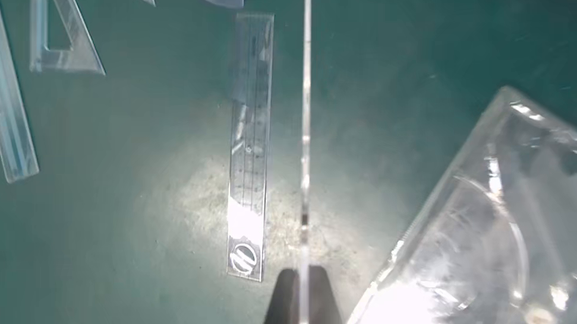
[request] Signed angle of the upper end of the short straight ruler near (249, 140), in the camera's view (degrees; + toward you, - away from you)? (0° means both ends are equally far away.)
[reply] 12
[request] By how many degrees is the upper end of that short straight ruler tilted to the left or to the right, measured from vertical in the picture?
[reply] Right by 3°
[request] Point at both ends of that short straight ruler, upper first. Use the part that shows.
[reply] (256, 13) and (243, 280)
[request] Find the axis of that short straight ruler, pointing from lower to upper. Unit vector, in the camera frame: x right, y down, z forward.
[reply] [0.05, -0.97, -0.24]
